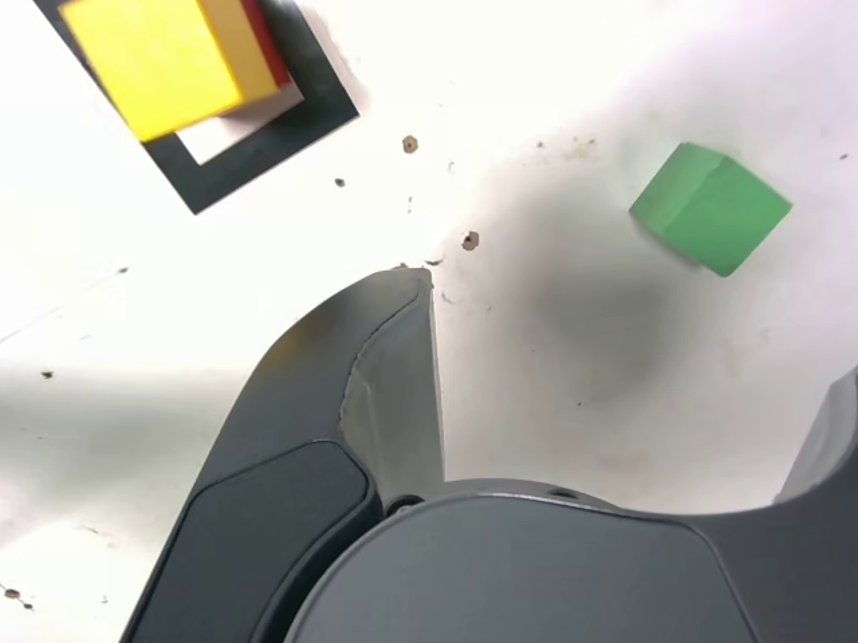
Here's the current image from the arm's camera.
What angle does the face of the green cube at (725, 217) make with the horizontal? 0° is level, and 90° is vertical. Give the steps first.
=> Normal (right, down, forward): (0.01, 0.43, -0.90)
Up: (-0.01, 0.44, -0.90)
Result: 1 degree
